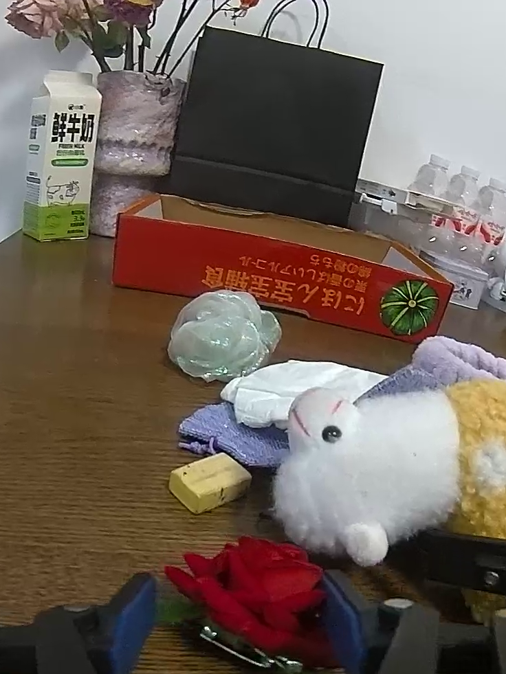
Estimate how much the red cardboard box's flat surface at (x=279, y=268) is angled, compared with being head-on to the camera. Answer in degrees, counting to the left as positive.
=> -3
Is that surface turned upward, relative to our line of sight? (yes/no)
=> no
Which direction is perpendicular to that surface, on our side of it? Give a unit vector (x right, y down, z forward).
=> x=0.00, y=0.40, z=-0.92
